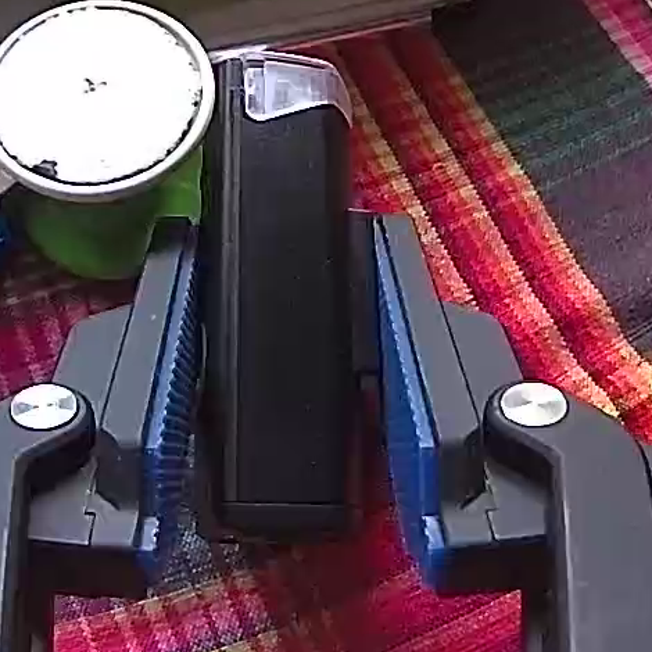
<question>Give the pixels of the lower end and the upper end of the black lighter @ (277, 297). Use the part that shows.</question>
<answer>(283, 539) and (271, 53)</answer>
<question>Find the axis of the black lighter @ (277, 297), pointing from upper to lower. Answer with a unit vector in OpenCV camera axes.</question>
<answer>(0.05, 0.96, -0.28)</answer>
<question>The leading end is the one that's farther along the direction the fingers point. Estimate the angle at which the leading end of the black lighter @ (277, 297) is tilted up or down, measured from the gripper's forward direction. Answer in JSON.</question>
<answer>{"direction": "up", "degrees": 38}</answer>
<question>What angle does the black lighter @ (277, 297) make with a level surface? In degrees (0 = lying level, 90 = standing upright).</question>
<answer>3°</answer>
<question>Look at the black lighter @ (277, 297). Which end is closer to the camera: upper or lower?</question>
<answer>lower</answer>
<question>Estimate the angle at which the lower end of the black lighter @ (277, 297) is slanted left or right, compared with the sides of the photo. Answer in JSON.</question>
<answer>{"direction": "right", "degrees": 1}</answer>
